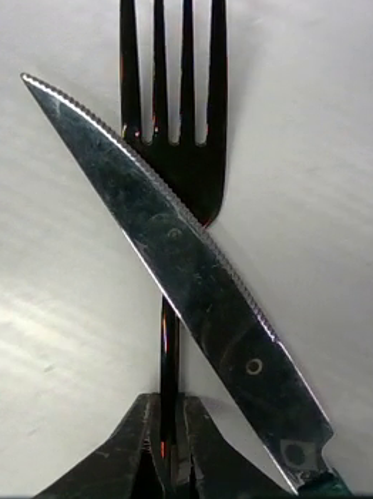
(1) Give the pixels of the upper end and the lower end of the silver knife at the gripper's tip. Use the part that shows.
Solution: (39, 62) and (332, 475)
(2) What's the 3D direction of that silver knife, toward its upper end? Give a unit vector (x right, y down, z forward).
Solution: x=-0.58, y=-0.81, z=-0.07
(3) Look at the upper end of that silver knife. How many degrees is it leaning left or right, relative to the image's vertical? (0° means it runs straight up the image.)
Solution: 35° left
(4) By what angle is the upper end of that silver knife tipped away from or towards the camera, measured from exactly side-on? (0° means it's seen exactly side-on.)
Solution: 7° towards
